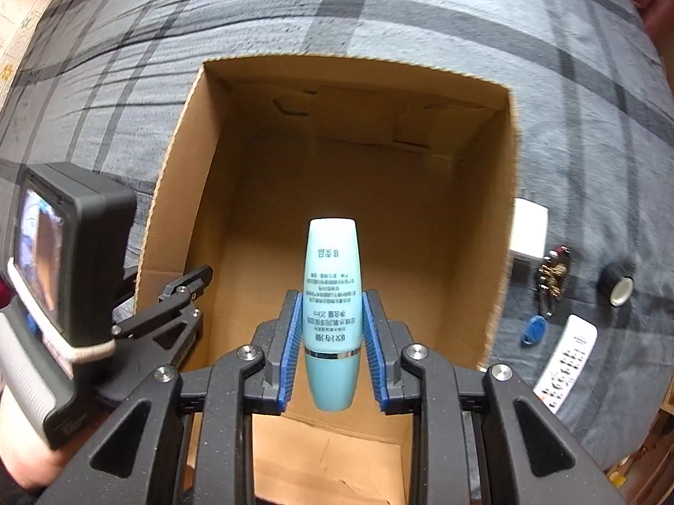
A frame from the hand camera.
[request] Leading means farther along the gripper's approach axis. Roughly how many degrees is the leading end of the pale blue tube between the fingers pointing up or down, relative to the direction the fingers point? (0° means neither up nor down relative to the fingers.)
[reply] Up by 71 deg
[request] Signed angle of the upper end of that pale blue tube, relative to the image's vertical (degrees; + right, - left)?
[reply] 1
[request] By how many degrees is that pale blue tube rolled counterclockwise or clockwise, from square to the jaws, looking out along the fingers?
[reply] Clockwise by 1 deg
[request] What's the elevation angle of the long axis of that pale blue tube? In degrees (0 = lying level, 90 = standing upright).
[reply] 2 deg
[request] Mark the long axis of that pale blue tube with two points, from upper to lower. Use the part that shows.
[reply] 335,218 and 332,411
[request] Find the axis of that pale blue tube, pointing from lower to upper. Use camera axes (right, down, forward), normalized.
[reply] [0.01, -1.00, -0.02]
